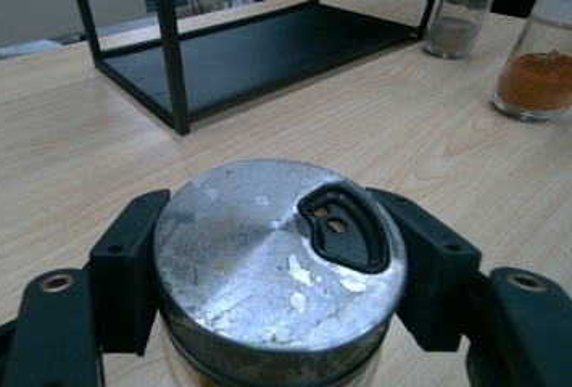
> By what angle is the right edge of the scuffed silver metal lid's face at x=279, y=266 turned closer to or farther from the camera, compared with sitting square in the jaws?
1 degree closer to the camera.
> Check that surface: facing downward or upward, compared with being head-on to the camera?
Upward.
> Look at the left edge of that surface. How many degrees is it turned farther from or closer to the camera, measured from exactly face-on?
6 degrees closer to the camera.
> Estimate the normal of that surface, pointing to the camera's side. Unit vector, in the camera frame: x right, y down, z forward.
(0.09, -0.74, -0.67)
